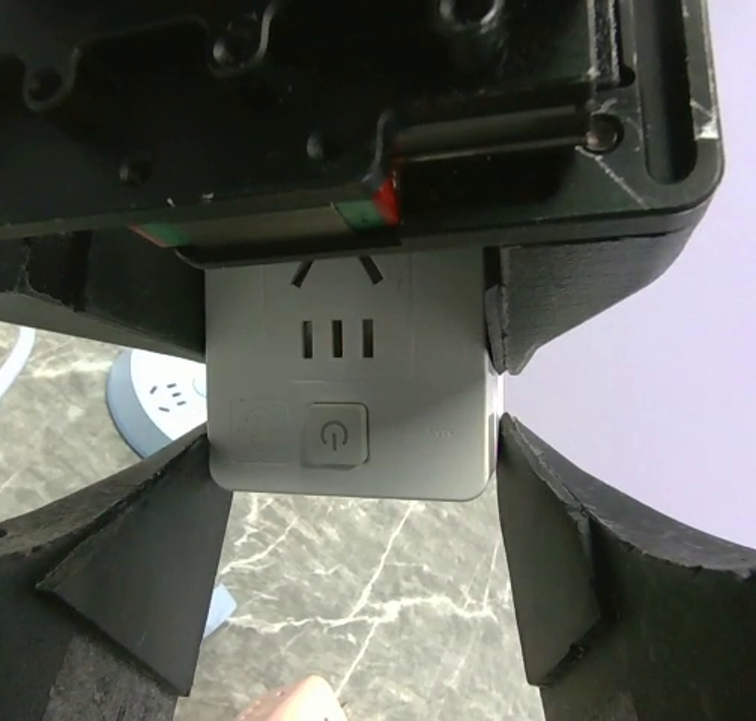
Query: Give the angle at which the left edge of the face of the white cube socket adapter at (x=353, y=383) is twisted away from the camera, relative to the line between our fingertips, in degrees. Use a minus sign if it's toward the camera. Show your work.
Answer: Normal (right, down, forward): (-0.24, 0.00, -0.97)
Line between the fingertips: (1.00, 0.00, -0.02)
Result: 13
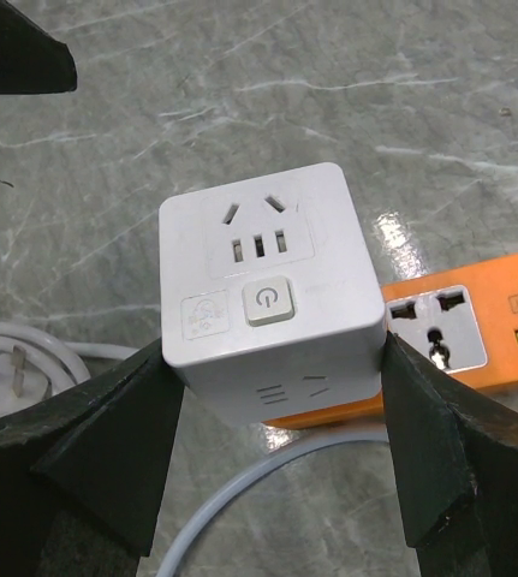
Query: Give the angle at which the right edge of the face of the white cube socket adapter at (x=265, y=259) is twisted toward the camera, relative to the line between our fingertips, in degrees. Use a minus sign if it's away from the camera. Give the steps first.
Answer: Normal (right, down, forward): (-0.20, -0.49, -0.85)
Line between the fingertips: (1.00, 0.00, -0.10)
Result: 7
